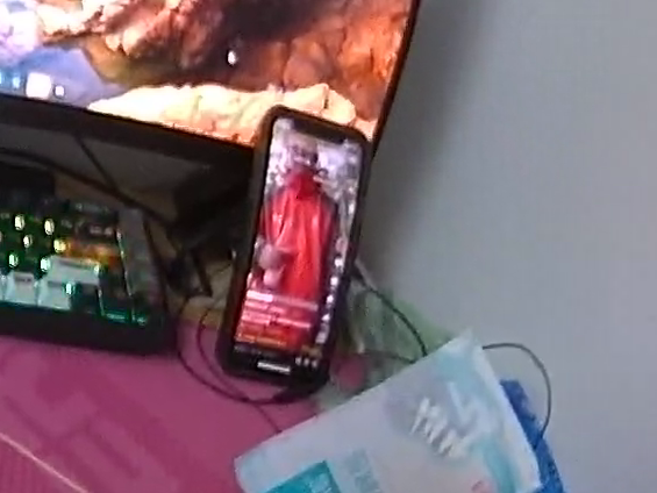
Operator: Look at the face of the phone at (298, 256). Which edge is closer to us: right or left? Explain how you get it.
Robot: Normal (right, down, forward): [0.48, 0.15, -0.86]
Result: The left edge
